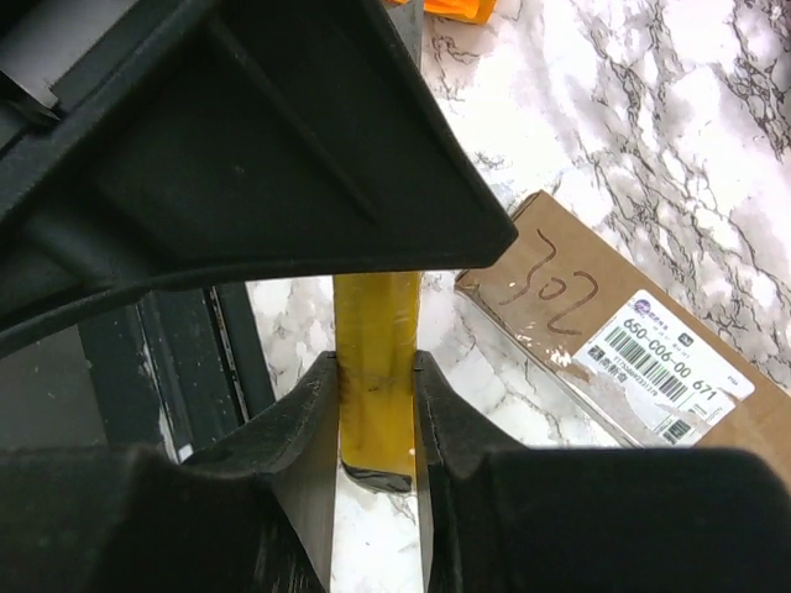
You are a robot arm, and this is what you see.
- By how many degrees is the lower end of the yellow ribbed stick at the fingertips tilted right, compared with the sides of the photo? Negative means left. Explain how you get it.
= Ends: lower <375, 479>; upper <378, 272>
Result: -1
